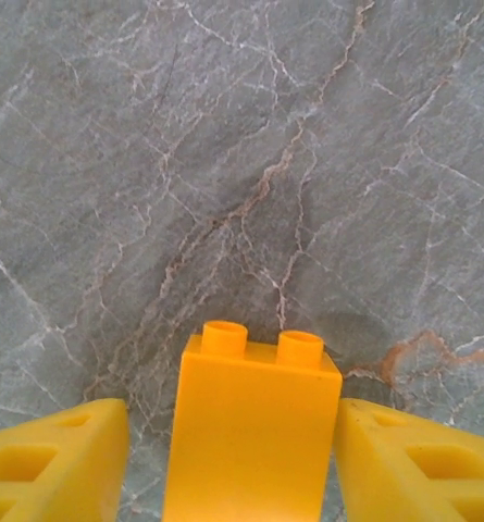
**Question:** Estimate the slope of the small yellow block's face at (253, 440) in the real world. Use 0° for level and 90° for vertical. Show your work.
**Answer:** Normal (right, down, forward): [0.01, 0.09, -1.00]
Up: [0.00, 0.08, -1.00]
Result: 1 degree

